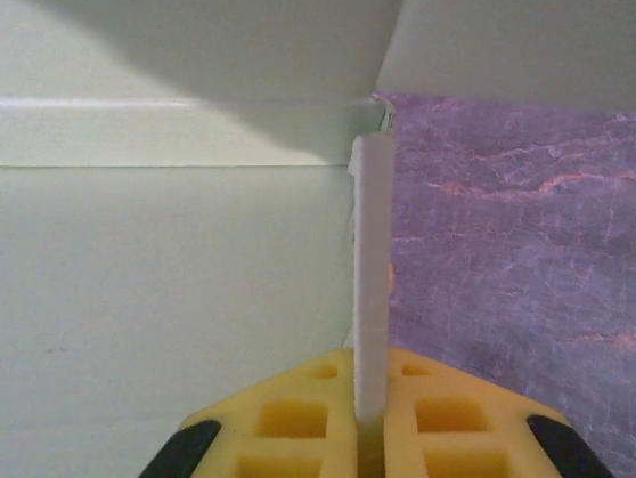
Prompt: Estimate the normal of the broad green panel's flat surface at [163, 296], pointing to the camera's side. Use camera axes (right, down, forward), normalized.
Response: x=-0.13, y=-0.07, z=-0.99

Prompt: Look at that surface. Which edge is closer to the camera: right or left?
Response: right

